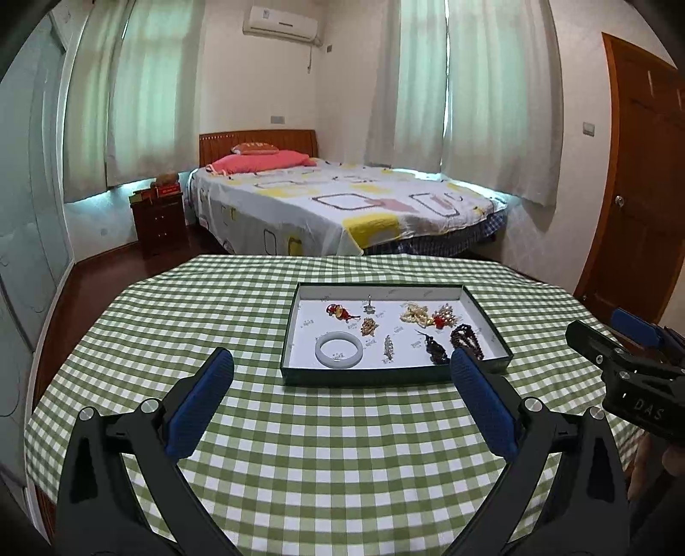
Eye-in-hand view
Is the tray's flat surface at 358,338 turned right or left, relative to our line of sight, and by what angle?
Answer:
right by 6 degrees
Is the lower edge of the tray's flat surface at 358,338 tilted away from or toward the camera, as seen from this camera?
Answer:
toward
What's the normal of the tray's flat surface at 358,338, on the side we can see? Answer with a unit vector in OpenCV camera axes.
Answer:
(0.03, -0.87, -0.50)
